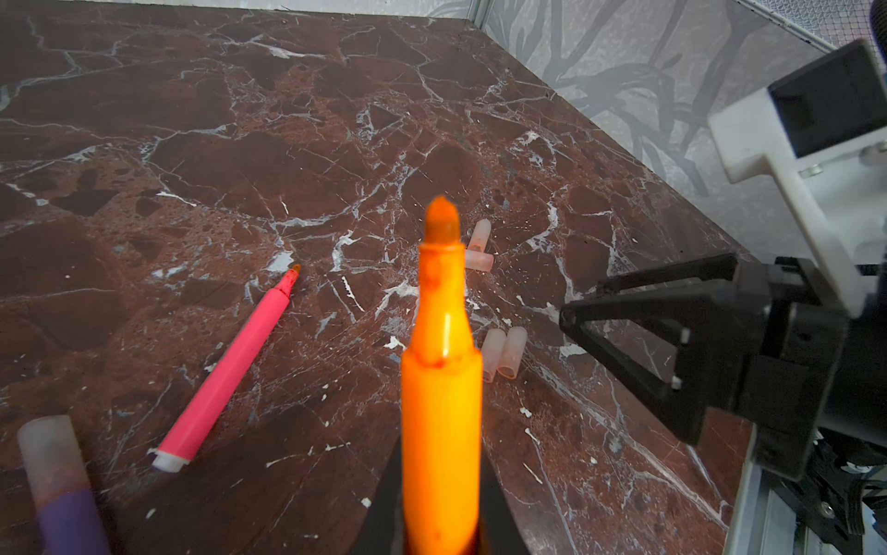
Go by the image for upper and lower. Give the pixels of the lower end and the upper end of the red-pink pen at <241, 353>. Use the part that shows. <164, 470> and <299, 265>
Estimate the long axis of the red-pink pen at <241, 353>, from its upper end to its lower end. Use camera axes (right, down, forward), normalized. x=-0.23, y=0.75, z=-0.62
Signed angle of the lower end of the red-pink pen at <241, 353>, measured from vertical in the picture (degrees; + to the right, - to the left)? -33
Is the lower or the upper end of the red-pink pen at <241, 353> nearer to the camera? the lower end
